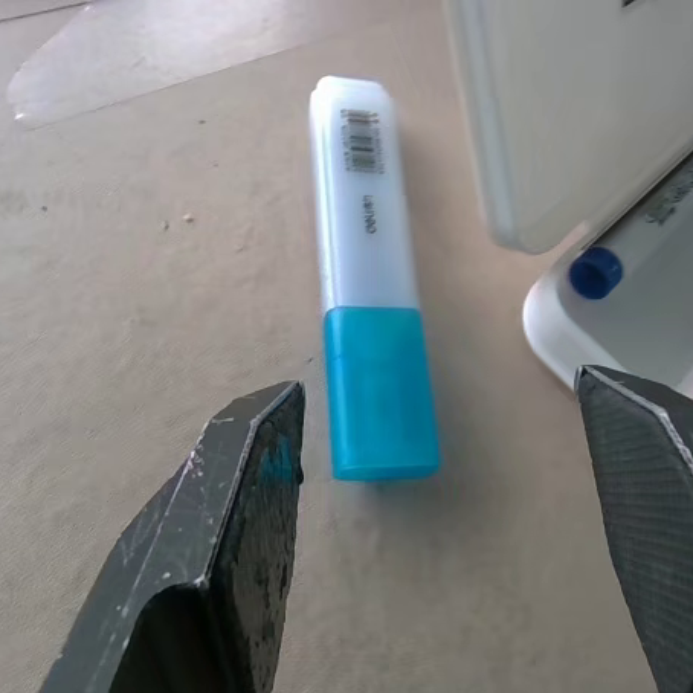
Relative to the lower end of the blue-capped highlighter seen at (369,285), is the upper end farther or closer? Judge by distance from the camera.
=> Farther.
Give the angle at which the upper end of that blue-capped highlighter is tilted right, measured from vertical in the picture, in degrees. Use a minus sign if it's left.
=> -6
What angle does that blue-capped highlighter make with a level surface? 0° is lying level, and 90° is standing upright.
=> 2°.
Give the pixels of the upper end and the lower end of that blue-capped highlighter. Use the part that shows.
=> (346,75) and (389,480)
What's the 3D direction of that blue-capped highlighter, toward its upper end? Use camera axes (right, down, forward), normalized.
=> [-0.07, -0.87, 0.48]
